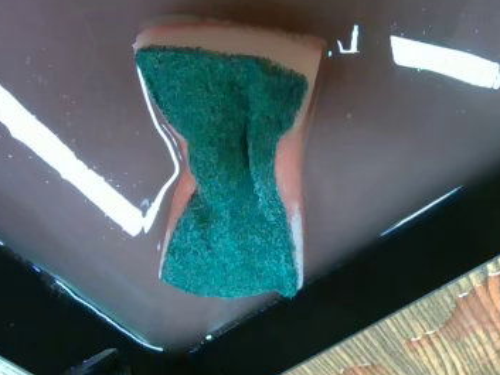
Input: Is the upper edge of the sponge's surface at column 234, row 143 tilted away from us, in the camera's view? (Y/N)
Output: N
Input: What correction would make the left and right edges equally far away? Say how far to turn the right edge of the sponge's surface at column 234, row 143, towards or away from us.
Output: Turn it 10 deg away from us
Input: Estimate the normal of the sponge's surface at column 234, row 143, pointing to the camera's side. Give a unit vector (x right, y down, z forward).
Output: [-0.14, 0.47, -0.87]
